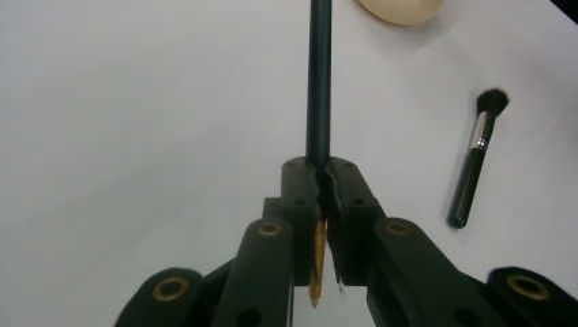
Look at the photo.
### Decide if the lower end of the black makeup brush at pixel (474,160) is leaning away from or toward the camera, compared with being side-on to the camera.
toward

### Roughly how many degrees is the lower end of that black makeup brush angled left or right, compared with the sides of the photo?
17 degrees left

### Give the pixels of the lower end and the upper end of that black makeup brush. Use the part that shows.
(453,226) and (496,89)

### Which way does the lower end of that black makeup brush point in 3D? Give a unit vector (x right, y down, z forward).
[-0.51, 0.73, -0.45]

